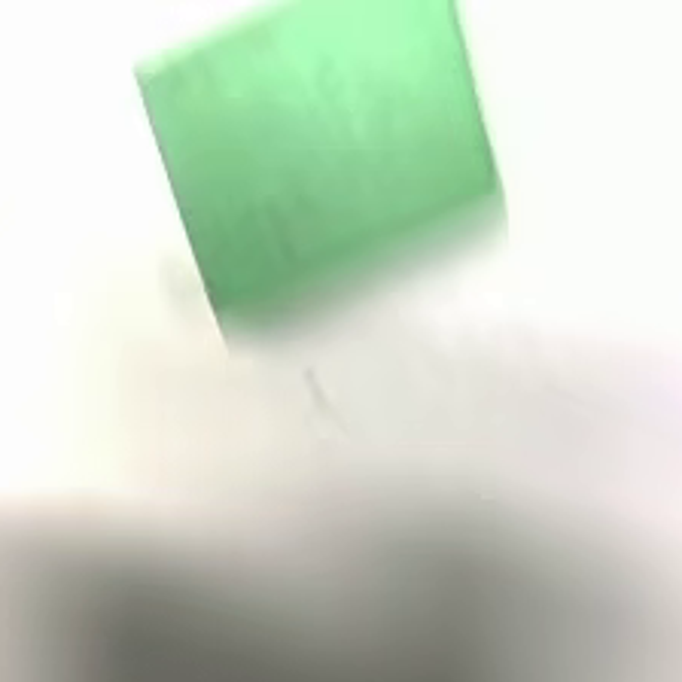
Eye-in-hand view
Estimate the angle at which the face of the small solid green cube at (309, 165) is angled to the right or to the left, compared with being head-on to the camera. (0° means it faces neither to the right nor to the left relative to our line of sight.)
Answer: Right by 7°
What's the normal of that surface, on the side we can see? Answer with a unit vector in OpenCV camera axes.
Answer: [0.15, 0.11, -0.98]
